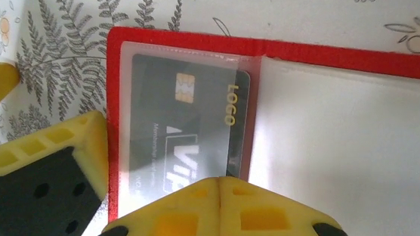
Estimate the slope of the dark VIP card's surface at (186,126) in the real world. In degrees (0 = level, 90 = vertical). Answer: 2°
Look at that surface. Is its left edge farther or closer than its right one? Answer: farther
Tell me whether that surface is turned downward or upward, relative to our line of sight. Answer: down
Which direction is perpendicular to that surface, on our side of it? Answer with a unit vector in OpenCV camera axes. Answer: [-0.54, 0.23, -0.81]
